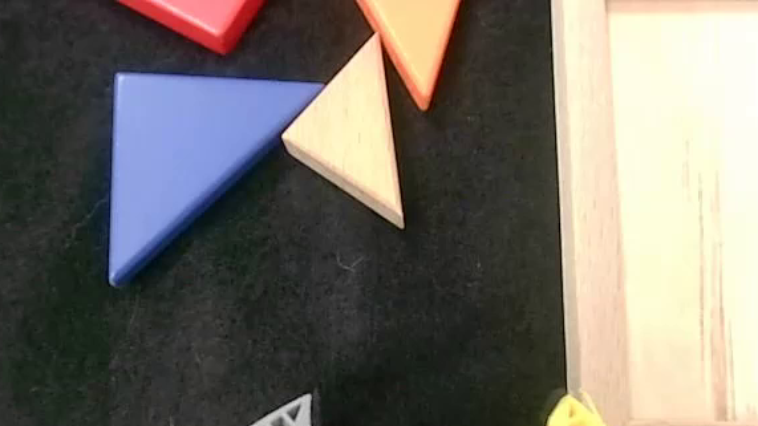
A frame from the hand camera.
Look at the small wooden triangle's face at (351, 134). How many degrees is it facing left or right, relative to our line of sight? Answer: Right by 2 degrees.
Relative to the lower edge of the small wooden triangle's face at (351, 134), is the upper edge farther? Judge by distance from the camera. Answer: Yes.
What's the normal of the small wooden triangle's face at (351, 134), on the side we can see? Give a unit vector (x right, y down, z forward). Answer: [0.07, -0.26, -0.96]
